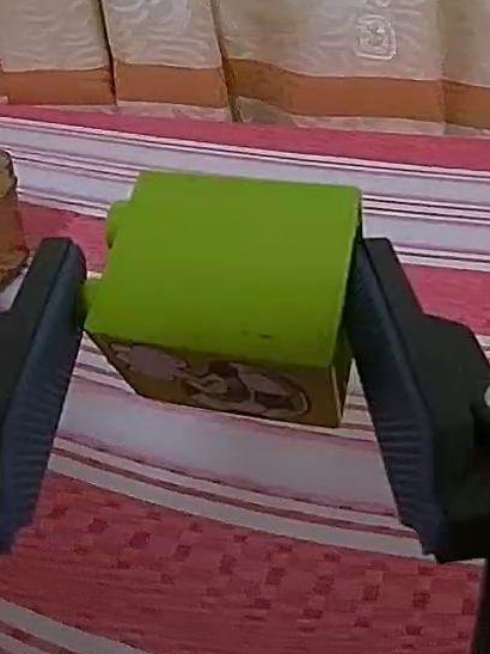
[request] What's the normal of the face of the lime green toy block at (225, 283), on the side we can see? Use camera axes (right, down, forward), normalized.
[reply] (-0.08, -0.38, -0.92)
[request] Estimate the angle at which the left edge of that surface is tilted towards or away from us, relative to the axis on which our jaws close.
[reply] away by 7°
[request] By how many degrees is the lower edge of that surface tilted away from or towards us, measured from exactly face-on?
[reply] towards by 26°
